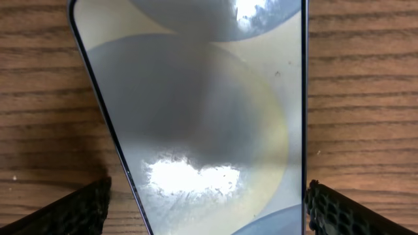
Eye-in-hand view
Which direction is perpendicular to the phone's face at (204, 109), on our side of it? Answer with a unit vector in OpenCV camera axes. (0.05, 0.36, -0.93)
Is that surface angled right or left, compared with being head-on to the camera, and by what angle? right by 1 deg
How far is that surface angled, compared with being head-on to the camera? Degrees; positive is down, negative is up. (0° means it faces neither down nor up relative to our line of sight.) 19
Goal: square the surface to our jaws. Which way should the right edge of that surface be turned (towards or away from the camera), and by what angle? turn it towards the camera by 3 deg
